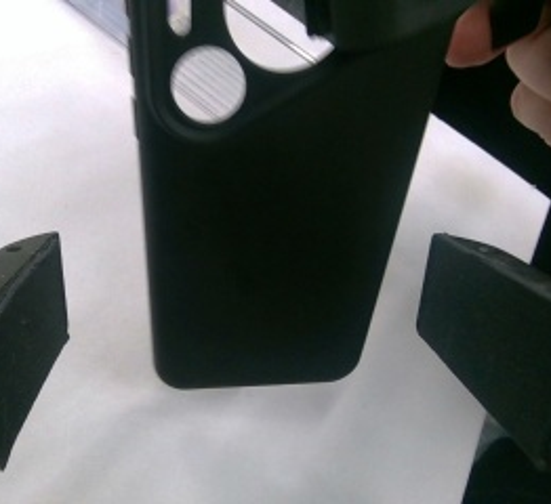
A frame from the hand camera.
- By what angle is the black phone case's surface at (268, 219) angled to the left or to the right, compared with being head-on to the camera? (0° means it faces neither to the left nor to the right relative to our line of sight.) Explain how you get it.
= Normal (right, down, forward): (0.23, 0.55, -0.80)
Result: 15 degrees to the right.
